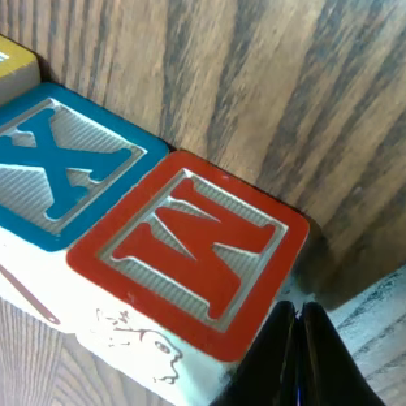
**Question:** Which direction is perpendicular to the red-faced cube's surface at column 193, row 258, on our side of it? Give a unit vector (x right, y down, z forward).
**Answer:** x=0.10, y=-0.55, z=-0.83

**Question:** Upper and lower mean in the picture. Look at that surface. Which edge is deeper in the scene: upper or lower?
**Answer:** the upper edge

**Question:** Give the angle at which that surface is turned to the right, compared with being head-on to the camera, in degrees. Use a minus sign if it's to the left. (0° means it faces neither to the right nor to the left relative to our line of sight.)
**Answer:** 5

